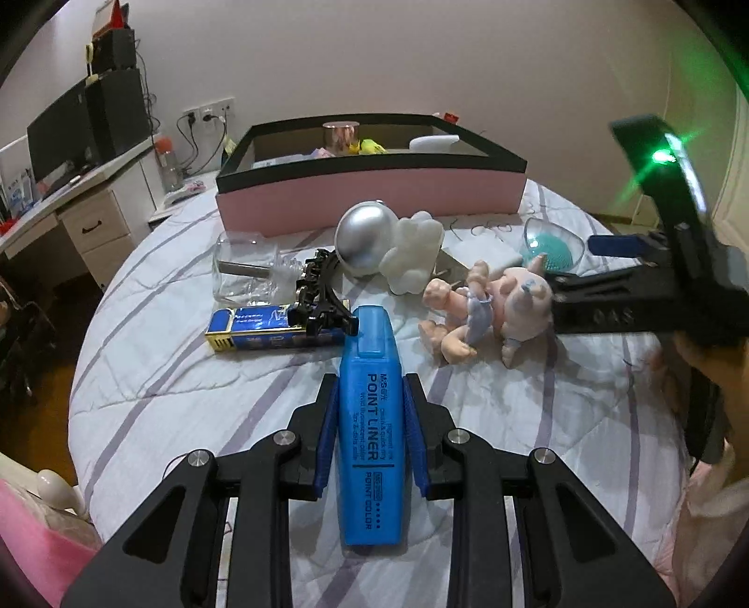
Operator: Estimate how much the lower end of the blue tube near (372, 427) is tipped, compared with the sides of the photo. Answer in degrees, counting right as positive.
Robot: -1
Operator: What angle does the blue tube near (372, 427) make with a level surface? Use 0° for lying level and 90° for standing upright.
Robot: 6 deg
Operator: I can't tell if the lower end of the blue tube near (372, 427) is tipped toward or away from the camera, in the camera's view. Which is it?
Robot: Toward
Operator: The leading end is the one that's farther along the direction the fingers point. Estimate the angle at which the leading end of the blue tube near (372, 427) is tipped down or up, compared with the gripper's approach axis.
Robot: 37 deg up
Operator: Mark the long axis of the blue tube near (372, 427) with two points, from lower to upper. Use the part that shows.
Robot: (370, 545) and (374, 306)
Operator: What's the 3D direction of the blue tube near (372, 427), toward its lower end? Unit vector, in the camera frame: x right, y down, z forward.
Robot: (-0.01, 0.78, -0.62)
